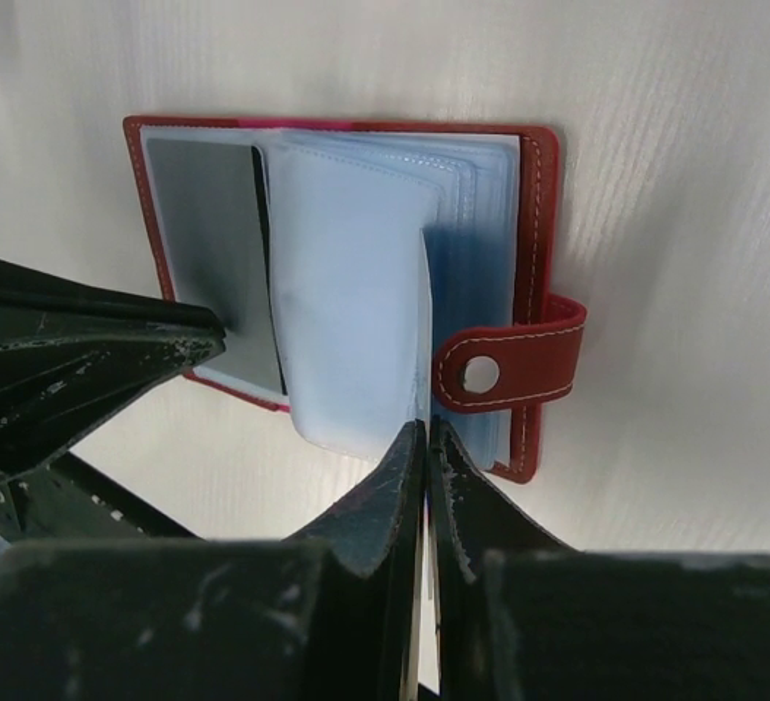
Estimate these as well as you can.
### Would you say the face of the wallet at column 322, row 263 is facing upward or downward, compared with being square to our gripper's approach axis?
up

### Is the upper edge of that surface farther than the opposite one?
no

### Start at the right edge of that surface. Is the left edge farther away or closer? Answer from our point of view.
farther away

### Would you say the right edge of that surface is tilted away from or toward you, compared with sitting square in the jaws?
toward

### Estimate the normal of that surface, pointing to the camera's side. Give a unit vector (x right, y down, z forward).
(-0.56, 0.31, -0.76)

